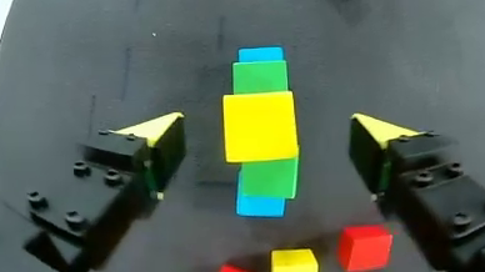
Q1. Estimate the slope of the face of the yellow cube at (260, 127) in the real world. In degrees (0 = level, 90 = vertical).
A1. 3°

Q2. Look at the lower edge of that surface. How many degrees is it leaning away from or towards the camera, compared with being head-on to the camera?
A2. away by 1°

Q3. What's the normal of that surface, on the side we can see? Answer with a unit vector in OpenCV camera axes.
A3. [-0.05, 0.05, -1.00]

